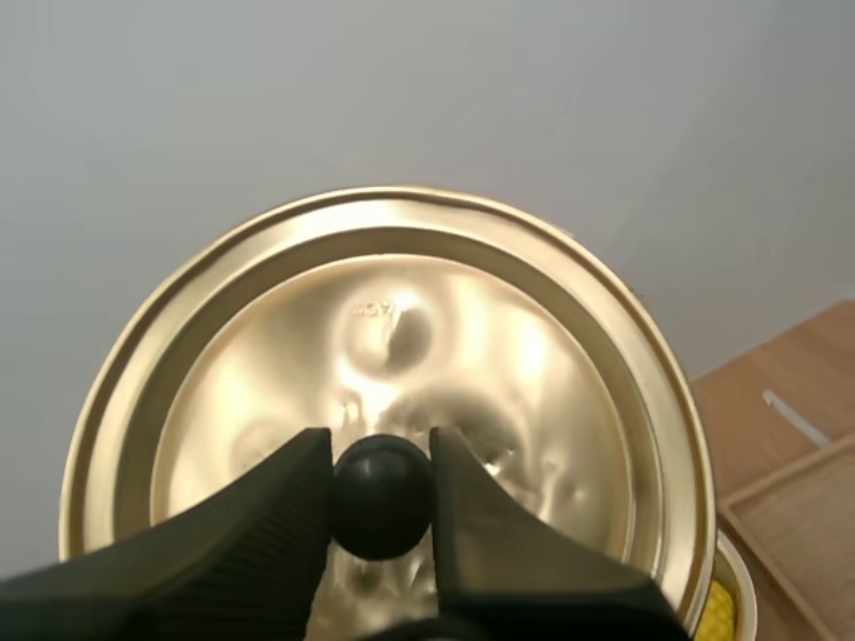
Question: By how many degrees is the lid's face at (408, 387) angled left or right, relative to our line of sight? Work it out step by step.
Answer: Normal (right, down, forward): (-0.05, -0.19, -0.98)
Result: Left by 5°.

